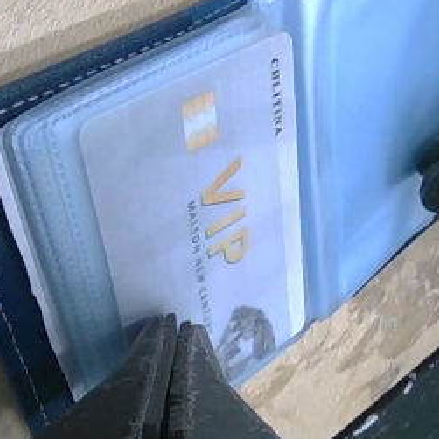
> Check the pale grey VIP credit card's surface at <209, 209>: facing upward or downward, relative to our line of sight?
Downward.
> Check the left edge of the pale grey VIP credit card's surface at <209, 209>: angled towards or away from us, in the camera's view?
Towards us.
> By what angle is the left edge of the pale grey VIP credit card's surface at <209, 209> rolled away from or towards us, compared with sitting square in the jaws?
41 degrees towards us.
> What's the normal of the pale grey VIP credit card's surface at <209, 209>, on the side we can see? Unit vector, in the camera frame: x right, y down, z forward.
[0.67, 0.35, -0.66]
